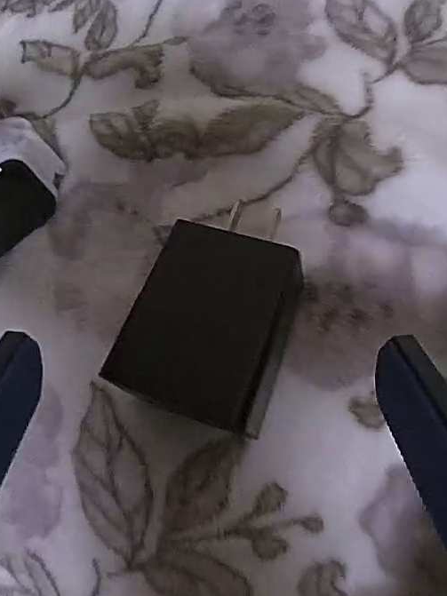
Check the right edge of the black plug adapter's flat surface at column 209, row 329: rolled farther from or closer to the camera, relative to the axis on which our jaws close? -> Closer to the camera.
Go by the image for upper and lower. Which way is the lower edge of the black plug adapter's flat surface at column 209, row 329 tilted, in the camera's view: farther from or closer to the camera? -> Closer to the camera.
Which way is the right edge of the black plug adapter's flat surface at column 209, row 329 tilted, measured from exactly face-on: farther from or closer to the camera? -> Closer to the camera.
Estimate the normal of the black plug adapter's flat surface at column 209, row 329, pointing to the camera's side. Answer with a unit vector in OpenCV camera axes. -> x=-0.17, y=-0.37, z=-0.91
